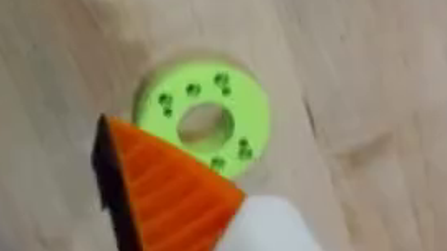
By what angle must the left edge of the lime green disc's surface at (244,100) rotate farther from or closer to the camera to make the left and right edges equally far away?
turn it 22 degrees farther from the camera
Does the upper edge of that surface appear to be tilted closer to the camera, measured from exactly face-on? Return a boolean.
true
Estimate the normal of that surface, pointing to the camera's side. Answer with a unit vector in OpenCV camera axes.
(0.33, 0.31, -0.89)
